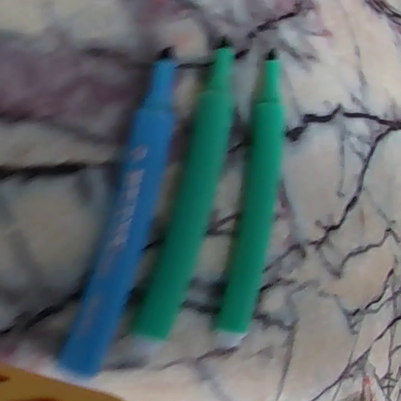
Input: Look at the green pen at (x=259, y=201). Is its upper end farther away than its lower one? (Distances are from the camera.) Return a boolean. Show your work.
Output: Ends: upper (x=269, y=51); lower (x=225, y=346)
Axis, lower to upper (right, down, forward): [0.15, -0.98, 0.15]
Result: True
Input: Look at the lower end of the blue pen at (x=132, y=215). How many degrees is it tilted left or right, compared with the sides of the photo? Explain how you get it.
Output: Ends: lower (x=74, y=374); upper (x=167, y=48)
Result: Left by 16 deg
